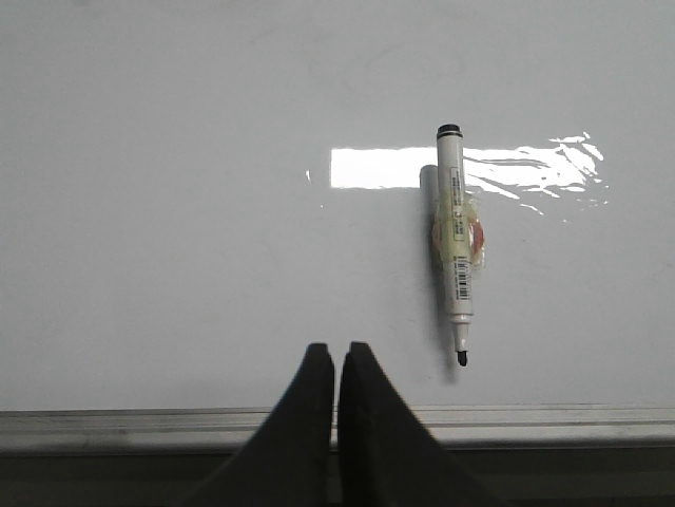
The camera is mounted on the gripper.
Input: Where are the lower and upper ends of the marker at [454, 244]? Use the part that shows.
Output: [462, 365] and [448, 124]
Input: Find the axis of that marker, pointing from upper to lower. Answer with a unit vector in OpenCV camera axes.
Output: (-0.01, 0.97, -0.25)
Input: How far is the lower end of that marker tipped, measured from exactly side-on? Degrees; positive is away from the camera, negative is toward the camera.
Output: -16
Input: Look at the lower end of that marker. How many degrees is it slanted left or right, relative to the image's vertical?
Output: 3 degrees right.
